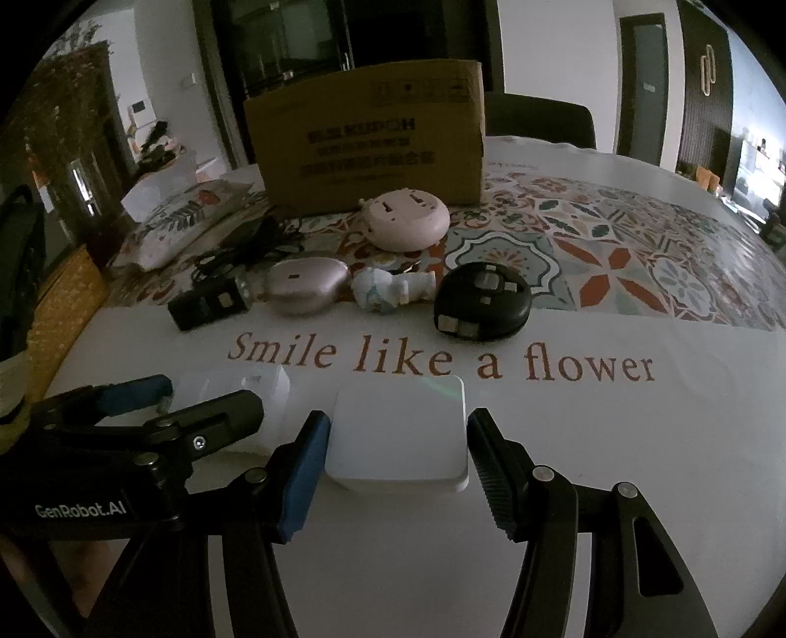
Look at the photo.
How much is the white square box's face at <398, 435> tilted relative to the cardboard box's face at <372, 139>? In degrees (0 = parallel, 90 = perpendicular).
88 deg
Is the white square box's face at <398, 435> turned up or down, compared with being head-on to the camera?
up
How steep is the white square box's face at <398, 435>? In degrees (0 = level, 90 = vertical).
4 deg
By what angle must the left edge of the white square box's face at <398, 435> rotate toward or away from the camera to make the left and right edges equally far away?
turn it 11 deg toward the camera
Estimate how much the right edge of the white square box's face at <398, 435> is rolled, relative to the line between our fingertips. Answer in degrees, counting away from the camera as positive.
-10
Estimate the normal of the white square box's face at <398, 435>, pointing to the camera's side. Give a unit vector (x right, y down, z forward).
[-0.18, -0.68, -0.71]
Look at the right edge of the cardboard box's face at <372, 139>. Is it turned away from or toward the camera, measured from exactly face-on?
toward the camera
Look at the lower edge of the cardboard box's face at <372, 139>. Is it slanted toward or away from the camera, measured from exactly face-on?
away from the camera
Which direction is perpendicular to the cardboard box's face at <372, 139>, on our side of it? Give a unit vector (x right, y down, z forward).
[-0.14, 0.70, -0.70]
